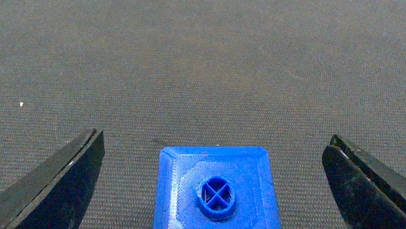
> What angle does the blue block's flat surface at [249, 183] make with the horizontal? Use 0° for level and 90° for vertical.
4 degrees
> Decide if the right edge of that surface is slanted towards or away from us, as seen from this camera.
away from us
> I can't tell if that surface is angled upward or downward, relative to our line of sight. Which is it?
upward
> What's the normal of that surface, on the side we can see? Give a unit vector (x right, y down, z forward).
(0.08, -0.59, -0.80)
